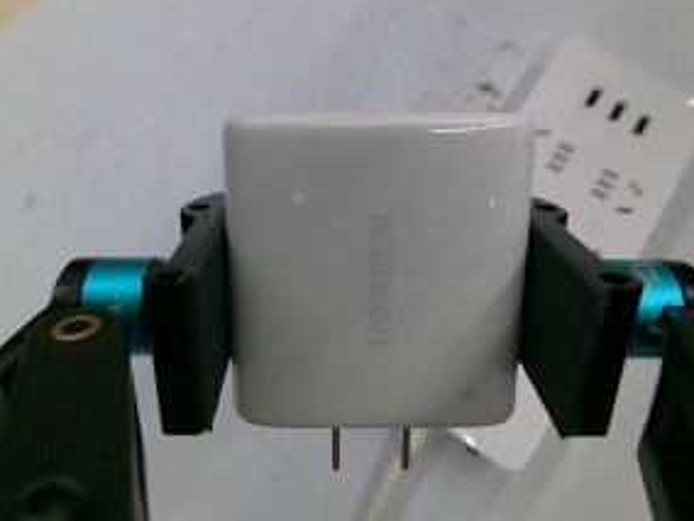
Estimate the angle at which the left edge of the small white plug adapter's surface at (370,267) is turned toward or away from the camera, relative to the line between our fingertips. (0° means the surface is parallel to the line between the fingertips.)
away by 2 degrees
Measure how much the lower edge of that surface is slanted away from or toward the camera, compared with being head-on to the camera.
away by 16 degrees
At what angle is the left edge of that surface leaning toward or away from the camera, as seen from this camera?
toward by 3 degrees
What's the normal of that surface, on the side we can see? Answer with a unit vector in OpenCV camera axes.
x=0.01, y=0.27, z=-0.96
